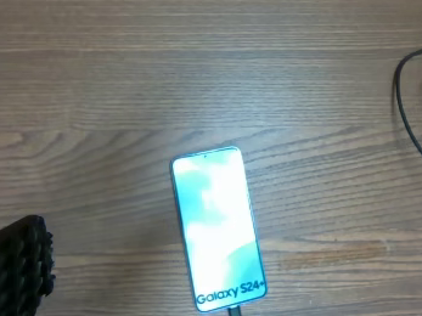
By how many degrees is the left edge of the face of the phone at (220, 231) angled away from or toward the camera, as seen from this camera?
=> Toward the camera by 5°.
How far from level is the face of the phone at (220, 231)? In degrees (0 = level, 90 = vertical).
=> 1°.
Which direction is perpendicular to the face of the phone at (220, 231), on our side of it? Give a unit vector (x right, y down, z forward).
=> (0.07, -0.05, -1.00)
